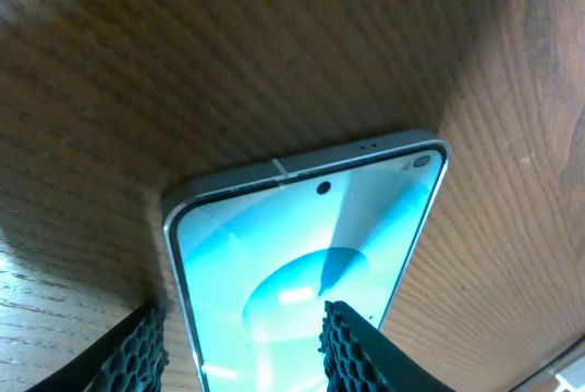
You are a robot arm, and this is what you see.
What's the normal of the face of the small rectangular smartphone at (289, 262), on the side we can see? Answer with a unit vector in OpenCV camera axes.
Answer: [0.44, 0.58, -0.69]
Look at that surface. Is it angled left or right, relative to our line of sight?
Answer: right
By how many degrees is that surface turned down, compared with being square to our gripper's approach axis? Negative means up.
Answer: 12
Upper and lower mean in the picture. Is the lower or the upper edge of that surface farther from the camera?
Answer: the lower edge
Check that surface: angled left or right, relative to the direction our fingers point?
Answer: right
